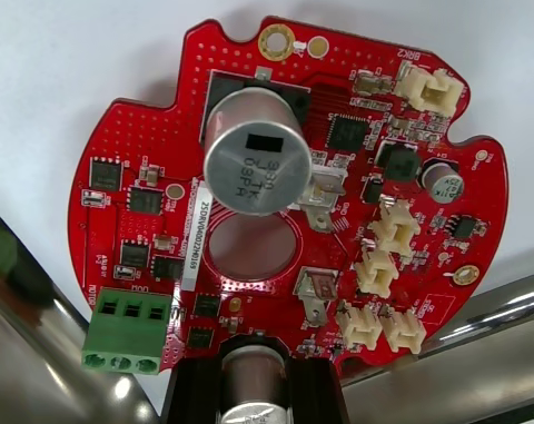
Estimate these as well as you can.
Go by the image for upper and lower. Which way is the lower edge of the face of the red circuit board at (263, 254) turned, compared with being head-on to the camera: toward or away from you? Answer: away
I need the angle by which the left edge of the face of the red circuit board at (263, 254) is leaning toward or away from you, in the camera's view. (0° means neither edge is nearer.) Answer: 7° toward
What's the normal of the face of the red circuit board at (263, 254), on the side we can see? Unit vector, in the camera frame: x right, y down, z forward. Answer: (0.11, 0.56, -0.82)
